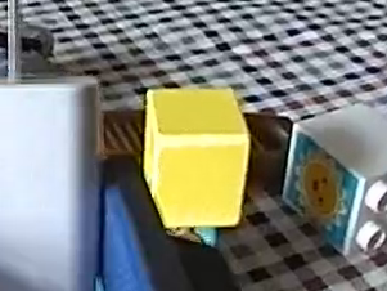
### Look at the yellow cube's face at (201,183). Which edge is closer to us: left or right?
left

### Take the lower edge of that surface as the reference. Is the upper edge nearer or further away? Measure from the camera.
nearer

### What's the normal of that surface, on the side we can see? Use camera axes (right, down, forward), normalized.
x=0.12, y=0.50, z=-0.86

